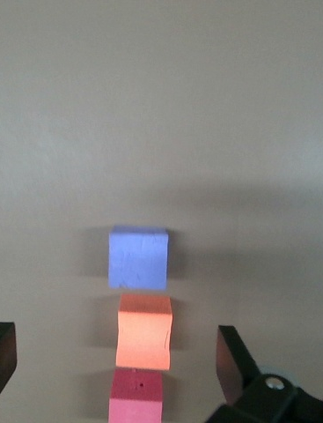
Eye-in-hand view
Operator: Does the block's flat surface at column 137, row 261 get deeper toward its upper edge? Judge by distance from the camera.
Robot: No.
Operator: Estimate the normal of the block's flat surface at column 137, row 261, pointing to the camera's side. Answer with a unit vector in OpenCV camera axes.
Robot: x=0.06, y=0.12, z=-0.99
